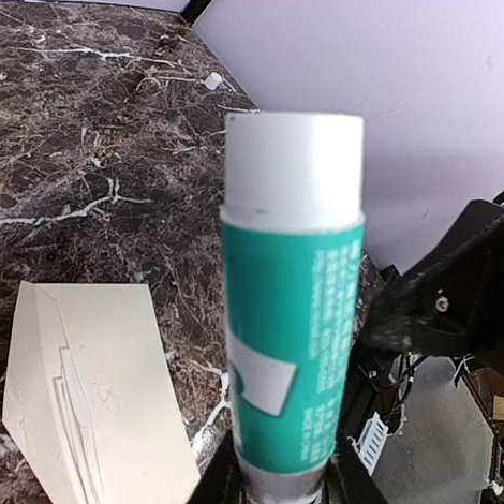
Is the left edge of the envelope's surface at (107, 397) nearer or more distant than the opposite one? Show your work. Normal (right, down, forward): [0.62, -0.46, -0.63]
Result: nearer
